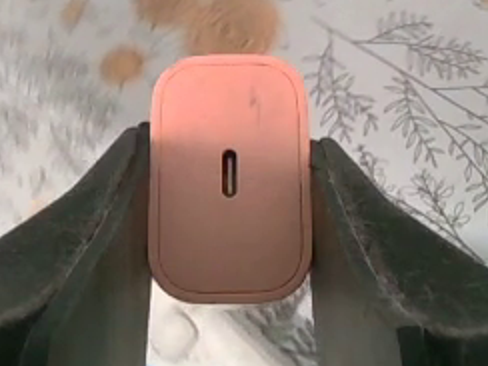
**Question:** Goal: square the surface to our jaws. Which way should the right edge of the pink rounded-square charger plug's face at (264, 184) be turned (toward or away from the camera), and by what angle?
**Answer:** turn it 3 degrees away from the camera

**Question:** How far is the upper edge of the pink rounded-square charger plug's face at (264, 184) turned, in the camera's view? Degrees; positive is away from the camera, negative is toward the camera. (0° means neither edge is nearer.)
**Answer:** 5

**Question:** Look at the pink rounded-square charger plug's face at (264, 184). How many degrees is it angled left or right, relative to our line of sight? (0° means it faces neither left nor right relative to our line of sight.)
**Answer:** 1 degree left

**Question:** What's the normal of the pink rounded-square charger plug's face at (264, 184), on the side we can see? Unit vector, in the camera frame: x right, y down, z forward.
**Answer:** x=-0.05, y=-0.09, z=-1.00

